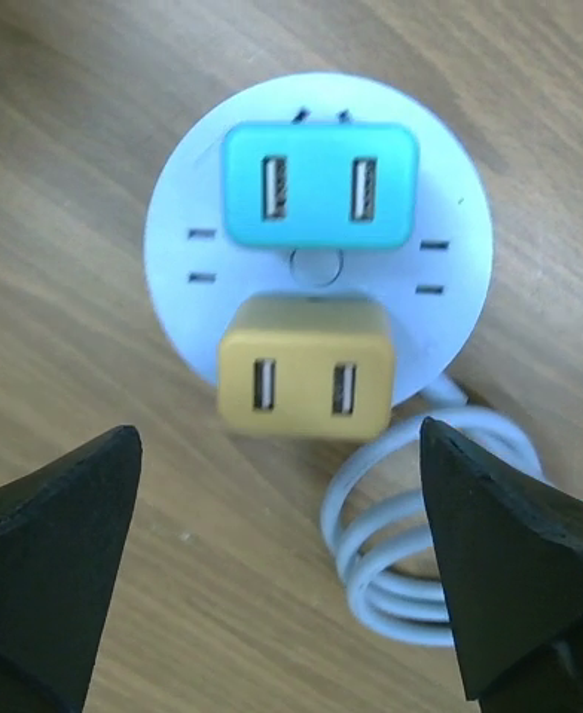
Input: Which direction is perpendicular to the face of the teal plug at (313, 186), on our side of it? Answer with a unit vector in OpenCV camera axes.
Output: x=-0.06, y=0.29, z=-0.96
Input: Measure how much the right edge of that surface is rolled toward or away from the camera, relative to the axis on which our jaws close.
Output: Toward the camera by 3 deg.
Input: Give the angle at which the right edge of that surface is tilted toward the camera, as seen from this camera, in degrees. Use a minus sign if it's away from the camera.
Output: 2
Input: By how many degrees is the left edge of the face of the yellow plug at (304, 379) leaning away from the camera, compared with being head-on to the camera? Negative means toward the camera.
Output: 2
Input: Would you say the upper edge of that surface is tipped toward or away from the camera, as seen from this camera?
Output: Toward the camera.
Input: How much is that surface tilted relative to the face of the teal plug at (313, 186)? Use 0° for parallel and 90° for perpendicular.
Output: 1 deg.
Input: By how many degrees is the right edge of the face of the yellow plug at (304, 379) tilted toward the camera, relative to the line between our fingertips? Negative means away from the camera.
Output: 2
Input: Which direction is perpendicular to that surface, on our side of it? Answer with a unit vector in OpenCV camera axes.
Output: x=-0.05, y=0.28, z=-0.96
